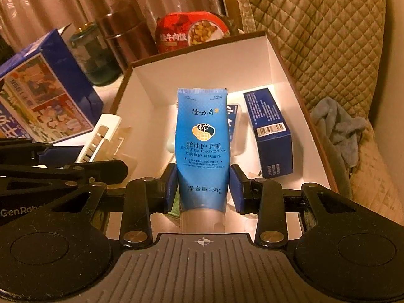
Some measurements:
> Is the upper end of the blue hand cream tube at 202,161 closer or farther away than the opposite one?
farther away
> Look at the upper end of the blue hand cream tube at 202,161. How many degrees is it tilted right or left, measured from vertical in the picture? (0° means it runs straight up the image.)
1 degree left
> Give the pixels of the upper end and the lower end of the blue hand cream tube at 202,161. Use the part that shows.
202,88 and 203,233
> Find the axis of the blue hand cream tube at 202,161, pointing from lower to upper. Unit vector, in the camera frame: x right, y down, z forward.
x=-0.01, y=-0.85, z=0.53
